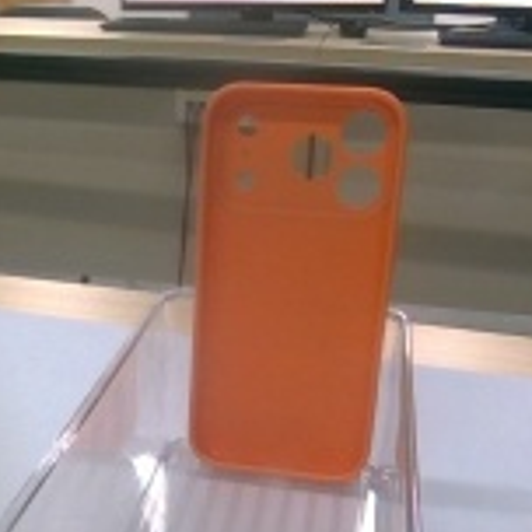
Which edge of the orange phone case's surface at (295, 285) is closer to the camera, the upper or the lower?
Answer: The upper edge.
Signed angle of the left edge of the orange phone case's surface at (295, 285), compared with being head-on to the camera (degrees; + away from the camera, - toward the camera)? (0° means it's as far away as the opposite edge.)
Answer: 2
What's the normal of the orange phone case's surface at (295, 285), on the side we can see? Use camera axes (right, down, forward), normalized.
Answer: [-0.08, 0.12, -0.99]
